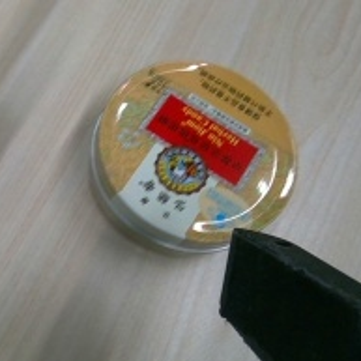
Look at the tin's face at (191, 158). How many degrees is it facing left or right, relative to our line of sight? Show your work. Normal (right, down, forward): (0.36, -0.37, -0.86)
Result: 24° right
